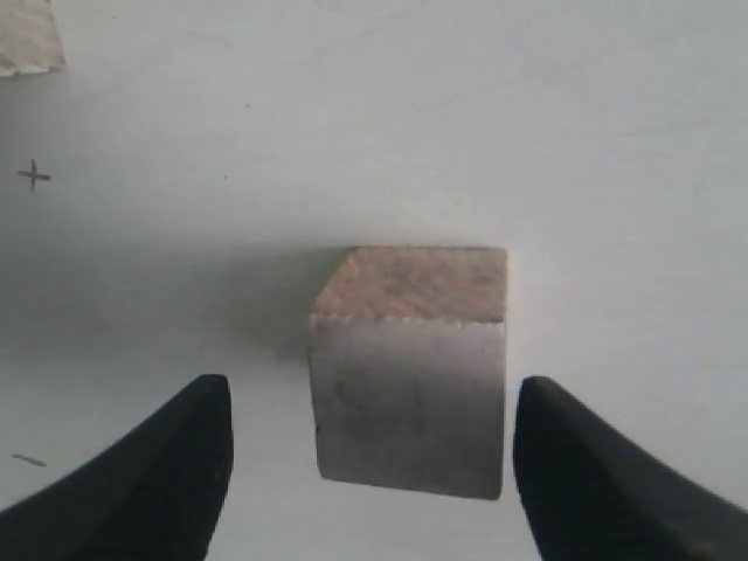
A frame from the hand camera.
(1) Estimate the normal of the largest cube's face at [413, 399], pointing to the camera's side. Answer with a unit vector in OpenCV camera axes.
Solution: (-0.21, 0.36, -0.91)
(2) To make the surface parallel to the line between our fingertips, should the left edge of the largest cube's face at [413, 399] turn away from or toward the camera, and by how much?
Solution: turn it toward the camera by 13°
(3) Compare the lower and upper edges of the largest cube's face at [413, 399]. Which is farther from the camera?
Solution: the lower edge
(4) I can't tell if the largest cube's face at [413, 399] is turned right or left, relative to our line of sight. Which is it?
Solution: left
